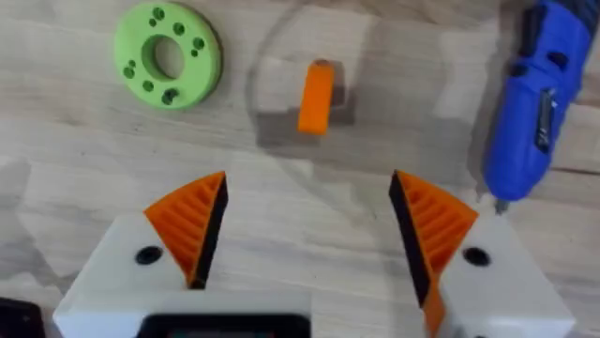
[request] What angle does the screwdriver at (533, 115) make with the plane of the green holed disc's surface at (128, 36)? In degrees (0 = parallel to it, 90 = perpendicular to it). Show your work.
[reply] Ends: upper (568, 0); lower (503, 214)
Axis, lower to upper (right, down, forward): x=0.11, y=-0.95, z=-0.30
Other normal: x=-0.09, y=0.35, z=-0.93
Result: 4 deg
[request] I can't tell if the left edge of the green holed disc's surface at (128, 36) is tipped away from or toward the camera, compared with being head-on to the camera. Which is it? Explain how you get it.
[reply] Normal (right, down, forward): x=-0.09, y=0.35, z=-0.93
Result: Away
